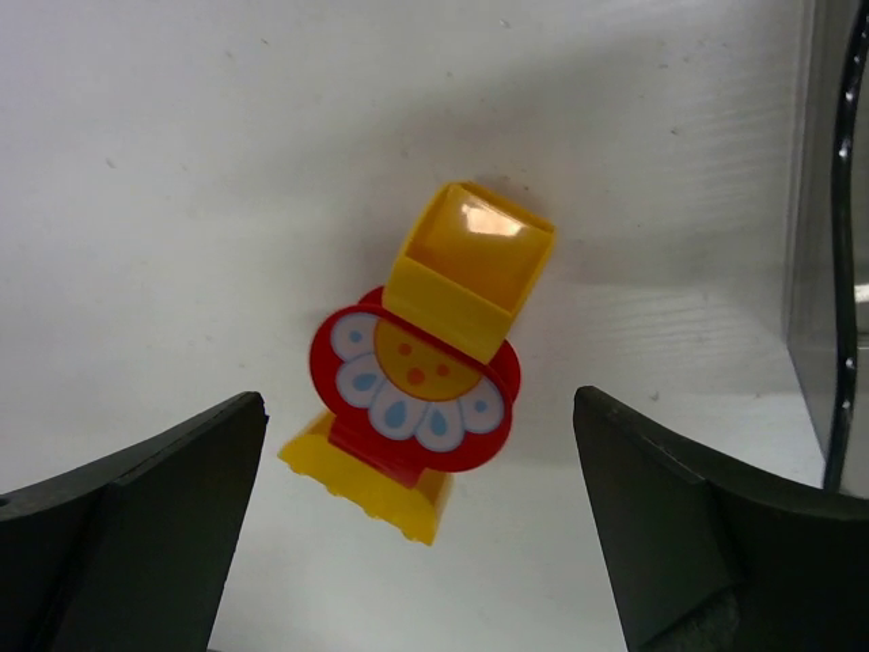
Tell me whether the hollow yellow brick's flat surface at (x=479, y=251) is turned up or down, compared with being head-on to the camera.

up

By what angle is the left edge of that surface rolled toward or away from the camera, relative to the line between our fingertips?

toward the camera by 3 deg

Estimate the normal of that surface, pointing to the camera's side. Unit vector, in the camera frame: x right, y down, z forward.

[0.05, -0.20, -0.98]

